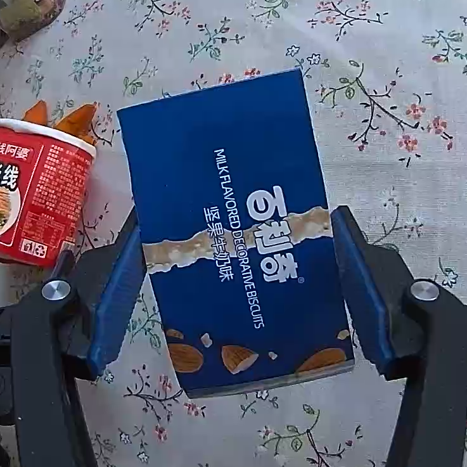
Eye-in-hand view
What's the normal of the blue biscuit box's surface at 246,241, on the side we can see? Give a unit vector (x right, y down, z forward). (-0.07, 0.17, -0.98)
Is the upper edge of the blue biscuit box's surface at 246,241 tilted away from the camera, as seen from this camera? no
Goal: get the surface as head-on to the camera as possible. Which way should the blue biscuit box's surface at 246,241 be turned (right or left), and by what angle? turn it 2 degrees right
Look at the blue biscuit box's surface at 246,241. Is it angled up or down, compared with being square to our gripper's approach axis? up
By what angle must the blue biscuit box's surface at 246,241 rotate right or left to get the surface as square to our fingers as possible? turn it 3 degrees right
